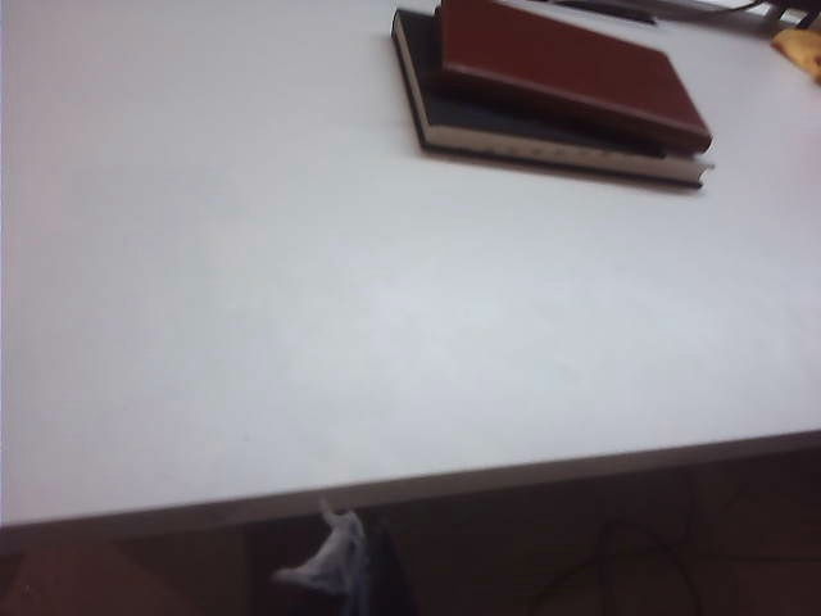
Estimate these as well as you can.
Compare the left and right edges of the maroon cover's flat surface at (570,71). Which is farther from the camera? right
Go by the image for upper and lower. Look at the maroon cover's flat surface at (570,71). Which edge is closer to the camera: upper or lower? lower
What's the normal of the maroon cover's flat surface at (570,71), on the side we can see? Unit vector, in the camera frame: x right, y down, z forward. (0.25, -0.63, -0.74)
